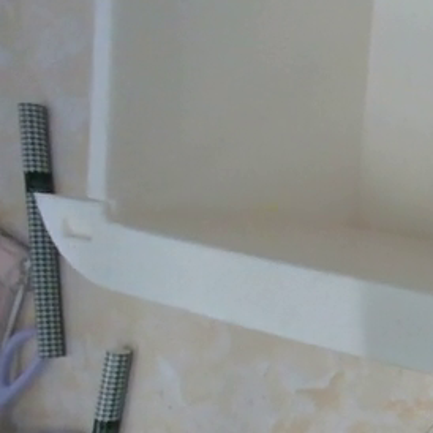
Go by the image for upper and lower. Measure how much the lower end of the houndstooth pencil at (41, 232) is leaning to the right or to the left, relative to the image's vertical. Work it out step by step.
Ends: lower (51, 358); upper (30, 103)
Result: 5° right

